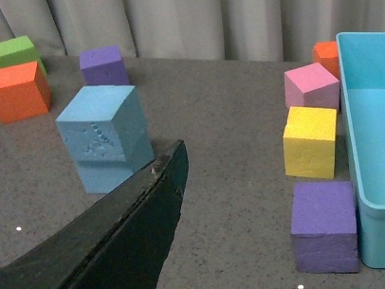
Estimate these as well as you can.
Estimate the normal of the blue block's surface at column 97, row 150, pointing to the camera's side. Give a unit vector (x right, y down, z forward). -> [-0.21, 0.69, -0.69]
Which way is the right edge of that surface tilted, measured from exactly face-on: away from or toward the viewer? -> Toward the viewer.
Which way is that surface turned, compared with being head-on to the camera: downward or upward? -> Downward.
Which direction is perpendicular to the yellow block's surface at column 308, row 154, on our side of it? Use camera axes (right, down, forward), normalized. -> [-0.33, 0.68, -0.65]
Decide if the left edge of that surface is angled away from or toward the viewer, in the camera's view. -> Away from the viewer.
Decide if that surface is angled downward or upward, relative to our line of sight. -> Downward.
